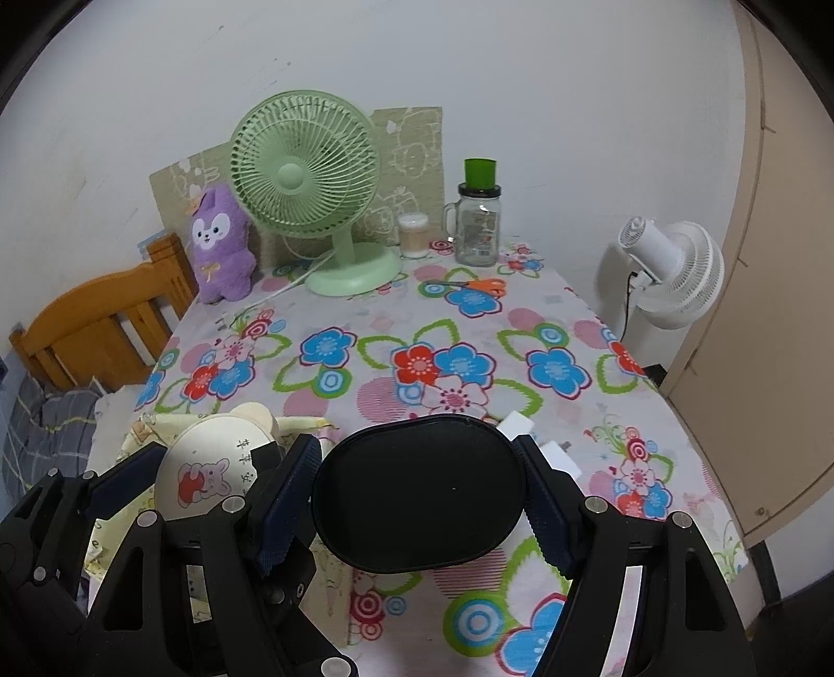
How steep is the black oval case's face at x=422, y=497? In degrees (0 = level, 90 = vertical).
9 degrees.
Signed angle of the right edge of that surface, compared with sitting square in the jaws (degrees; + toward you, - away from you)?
7
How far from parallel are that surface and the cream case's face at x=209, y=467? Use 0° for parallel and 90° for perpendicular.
5 degrees.
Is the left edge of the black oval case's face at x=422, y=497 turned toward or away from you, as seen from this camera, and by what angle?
Away by 5 degrees.
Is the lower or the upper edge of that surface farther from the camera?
Upper.
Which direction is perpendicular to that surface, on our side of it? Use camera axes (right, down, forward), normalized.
[-0.11, -0.65, -0.75]
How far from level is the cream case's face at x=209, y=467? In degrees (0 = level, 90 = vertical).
7 degrees.
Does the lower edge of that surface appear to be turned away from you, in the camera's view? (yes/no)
No.
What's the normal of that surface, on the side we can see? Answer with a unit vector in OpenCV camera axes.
[-0.03, -0.68, -0.73]
